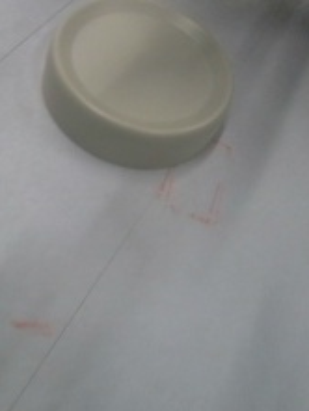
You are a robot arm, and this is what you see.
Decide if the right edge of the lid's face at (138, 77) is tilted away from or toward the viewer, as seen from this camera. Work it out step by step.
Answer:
Normal (right, down, forward): x=0.33, y=-0.48, z=-0.81
Result: away
